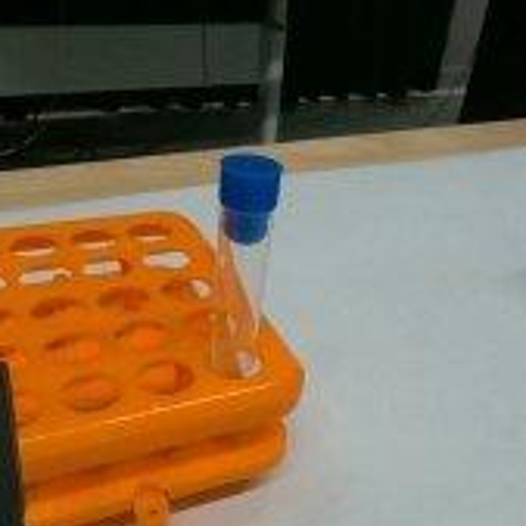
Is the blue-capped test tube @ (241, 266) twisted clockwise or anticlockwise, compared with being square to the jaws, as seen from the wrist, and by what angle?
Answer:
clockwise by 8 degrees
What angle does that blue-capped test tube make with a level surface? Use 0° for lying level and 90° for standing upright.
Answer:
87 degrees
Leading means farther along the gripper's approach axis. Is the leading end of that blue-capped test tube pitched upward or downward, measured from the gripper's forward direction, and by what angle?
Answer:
down by 66 degrees
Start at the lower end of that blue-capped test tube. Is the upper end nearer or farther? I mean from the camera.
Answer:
nearer
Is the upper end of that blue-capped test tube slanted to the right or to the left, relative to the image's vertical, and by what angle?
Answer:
right by 6 degrees
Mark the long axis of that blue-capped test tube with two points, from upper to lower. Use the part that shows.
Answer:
(252, 153) and (231, 375)
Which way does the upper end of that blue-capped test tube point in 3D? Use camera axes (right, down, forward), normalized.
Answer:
[0.10, -0.84, -0.54]
